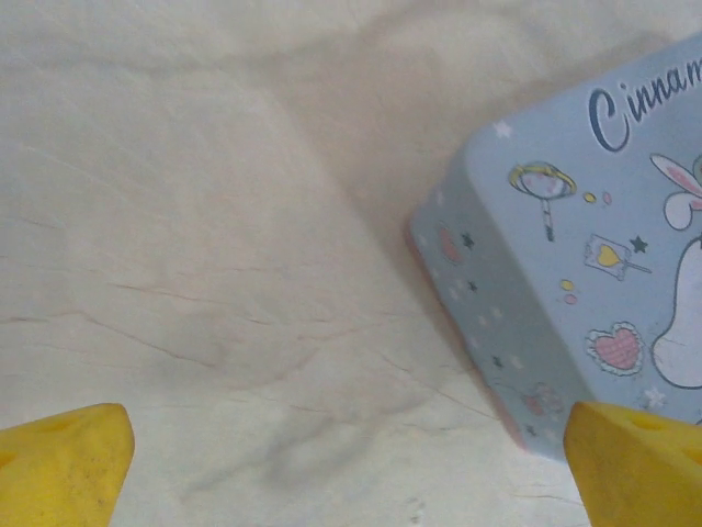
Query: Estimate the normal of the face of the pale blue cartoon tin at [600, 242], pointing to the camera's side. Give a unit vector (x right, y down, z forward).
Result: x=0.15, y=-0.21, z=-0.97
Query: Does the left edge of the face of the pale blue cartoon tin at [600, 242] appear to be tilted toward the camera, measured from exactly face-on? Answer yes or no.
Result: Yes.
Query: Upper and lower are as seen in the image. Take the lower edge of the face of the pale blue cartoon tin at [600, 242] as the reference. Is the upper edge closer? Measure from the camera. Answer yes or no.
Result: No.
